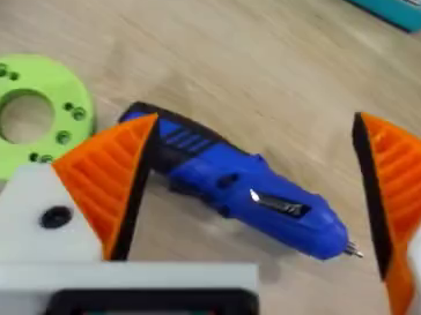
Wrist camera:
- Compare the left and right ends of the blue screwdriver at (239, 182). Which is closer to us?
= The left end.
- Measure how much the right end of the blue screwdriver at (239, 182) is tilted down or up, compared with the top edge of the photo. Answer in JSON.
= {"direction": "down", "degrees": 33}
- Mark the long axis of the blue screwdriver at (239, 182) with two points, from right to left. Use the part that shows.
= (360, 260) and (126, 109)
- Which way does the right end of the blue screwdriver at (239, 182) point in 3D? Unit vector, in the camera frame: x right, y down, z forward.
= x=0.84, y=0.54, z=0.10
